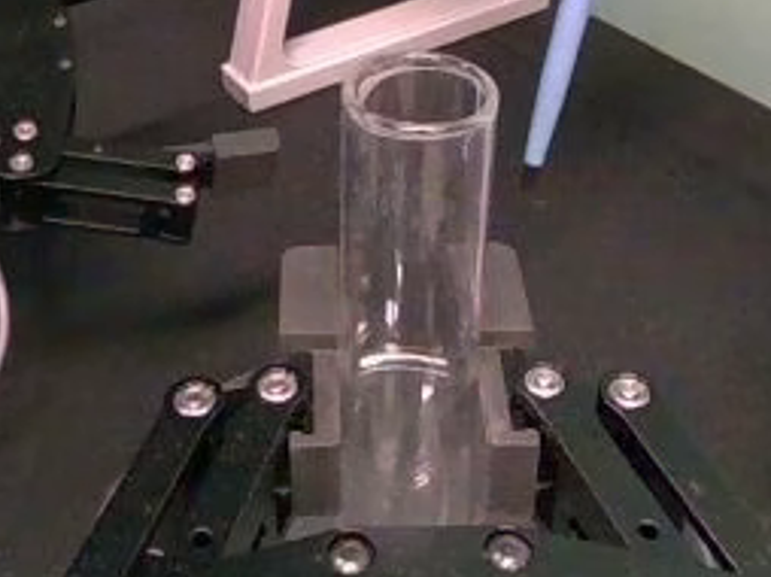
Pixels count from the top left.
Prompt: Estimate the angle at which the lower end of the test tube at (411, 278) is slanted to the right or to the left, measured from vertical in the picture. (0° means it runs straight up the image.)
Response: 1 degree to the left

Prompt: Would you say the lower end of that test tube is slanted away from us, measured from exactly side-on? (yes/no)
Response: yes

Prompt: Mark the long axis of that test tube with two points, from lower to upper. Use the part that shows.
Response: (406, 528) and (415, 53)

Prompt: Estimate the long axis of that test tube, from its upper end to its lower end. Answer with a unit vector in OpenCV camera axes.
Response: [-0.02, 0.89, 0.46]

